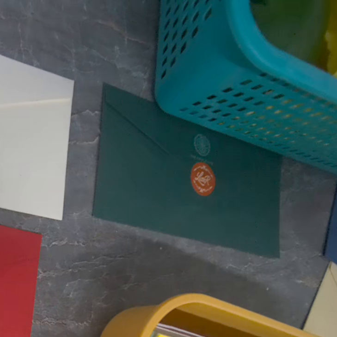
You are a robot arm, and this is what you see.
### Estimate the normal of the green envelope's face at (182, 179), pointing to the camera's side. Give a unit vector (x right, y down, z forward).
(0.68, -0.29, -0.67)

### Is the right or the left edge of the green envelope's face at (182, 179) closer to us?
The left edge

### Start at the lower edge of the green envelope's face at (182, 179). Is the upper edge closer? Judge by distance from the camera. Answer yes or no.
No

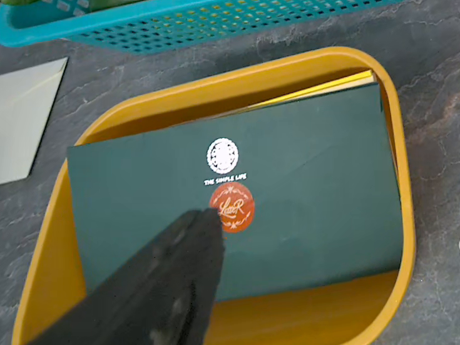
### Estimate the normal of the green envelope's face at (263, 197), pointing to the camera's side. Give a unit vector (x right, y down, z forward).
(-0.48, 0.29, -0.83)

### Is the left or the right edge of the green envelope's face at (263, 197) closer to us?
The right edge

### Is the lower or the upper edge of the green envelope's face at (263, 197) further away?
The lower edge

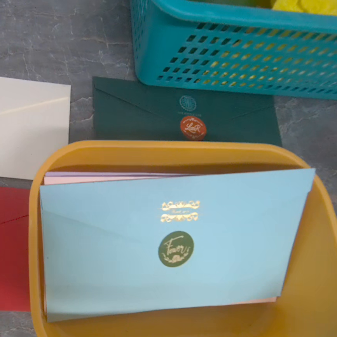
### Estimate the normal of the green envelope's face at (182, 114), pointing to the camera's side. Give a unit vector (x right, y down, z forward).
(0.46, -0.44, -0.78)

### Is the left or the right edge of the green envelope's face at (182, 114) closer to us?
The left edge

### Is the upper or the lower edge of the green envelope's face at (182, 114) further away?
The upper edge

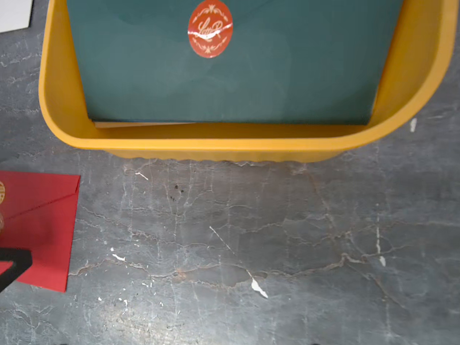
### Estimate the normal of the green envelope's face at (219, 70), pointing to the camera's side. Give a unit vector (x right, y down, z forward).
(-0.15, 0.28, -0.95)

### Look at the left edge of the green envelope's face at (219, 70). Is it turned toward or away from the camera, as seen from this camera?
Away from the camera

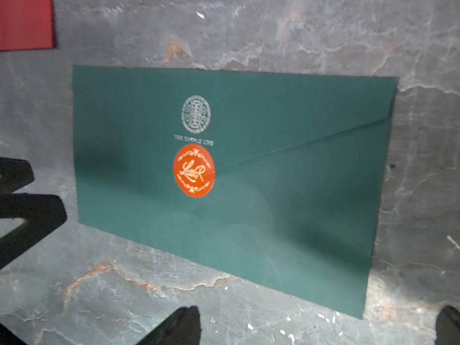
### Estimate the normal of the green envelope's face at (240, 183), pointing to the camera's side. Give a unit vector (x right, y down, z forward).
(-0.61, 0.09, -0.79)

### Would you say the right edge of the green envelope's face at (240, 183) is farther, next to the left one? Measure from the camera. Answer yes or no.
No

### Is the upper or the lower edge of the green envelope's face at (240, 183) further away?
The lower edge

